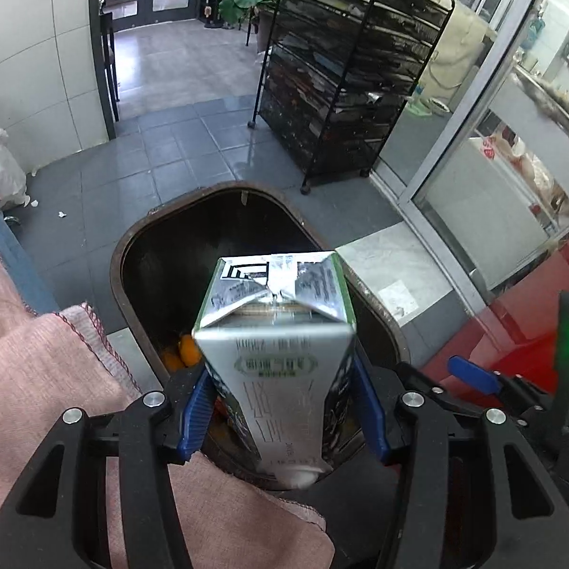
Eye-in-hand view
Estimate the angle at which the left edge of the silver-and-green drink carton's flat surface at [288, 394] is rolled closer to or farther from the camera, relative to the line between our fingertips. 0 deg
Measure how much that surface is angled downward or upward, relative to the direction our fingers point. 15 deg down
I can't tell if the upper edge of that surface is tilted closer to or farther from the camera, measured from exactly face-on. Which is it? Closer
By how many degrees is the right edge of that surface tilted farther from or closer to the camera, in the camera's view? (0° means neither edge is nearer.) 1 deg farther
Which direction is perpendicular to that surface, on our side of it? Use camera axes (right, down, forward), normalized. x=0.00, y=0.55, z=-0.84
